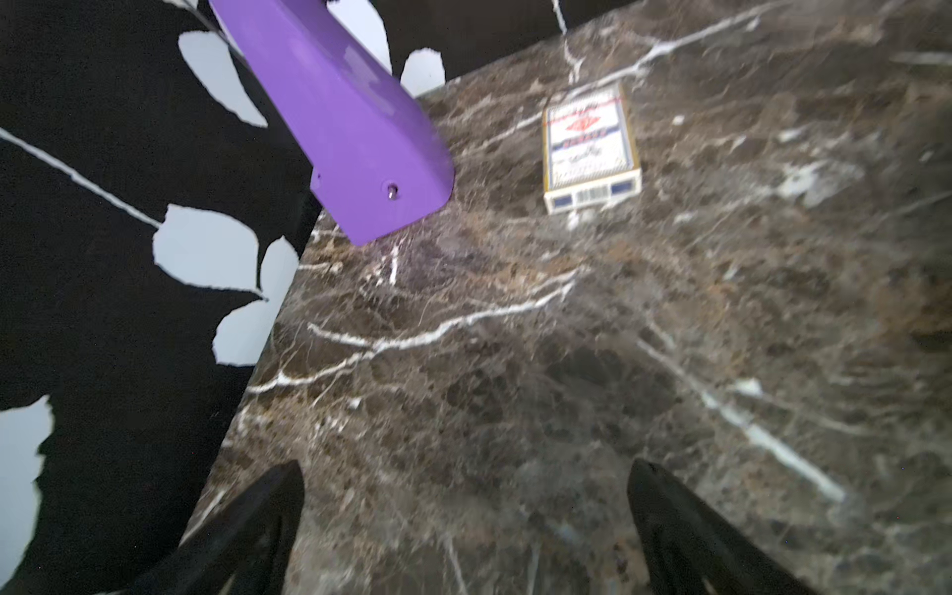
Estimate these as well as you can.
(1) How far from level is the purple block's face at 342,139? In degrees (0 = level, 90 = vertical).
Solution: 90 deg
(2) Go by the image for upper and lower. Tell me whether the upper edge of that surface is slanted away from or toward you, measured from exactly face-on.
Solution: toward me
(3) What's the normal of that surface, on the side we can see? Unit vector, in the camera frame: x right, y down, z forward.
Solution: (0.15, 0.80, -0.58)
